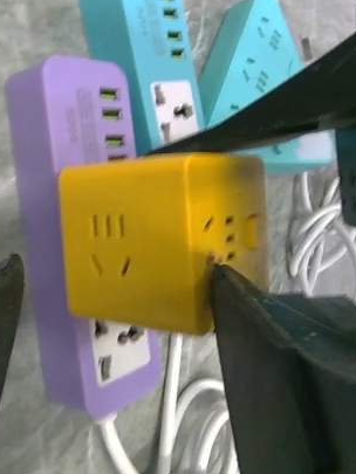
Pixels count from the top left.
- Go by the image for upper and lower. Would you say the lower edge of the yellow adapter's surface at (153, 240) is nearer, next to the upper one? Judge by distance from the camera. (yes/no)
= No.
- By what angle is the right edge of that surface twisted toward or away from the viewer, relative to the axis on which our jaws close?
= 38° toward.
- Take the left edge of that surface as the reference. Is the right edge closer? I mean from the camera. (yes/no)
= Yes.
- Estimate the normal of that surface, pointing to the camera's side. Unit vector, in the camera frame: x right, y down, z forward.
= (-0.54, 0.13, -0.83)
